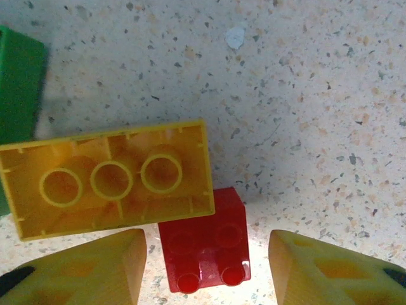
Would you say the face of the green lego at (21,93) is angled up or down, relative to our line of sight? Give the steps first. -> Normal (right, down, forward): [0.96, 0.28, 0.02]
Result: Down
